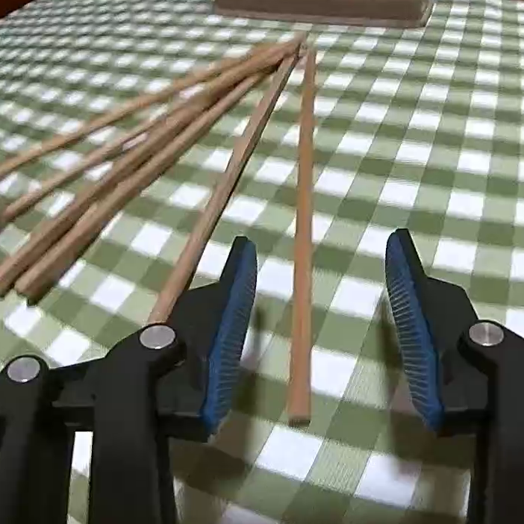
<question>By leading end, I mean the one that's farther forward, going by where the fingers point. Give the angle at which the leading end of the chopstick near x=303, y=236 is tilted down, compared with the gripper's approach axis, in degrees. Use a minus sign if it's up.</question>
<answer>-20</answer>
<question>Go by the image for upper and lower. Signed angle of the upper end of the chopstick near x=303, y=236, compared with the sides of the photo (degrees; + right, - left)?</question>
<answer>1</answer>
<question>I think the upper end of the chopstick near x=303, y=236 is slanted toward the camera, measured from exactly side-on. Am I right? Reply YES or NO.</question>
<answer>NO</answer>
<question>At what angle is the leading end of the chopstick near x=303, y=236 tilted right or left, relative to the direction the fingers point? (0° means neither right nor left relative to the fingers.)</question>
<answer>0 degrees</answer>
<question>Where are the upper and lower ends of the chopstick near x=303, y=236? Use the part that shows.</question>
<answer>x=308, y=46 and x=299, y=423</answer>
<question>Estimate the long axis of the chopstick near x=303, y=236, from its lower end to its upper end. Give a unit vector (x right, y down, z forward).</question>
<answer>[0.09, -0.77, 0.63]</answer>
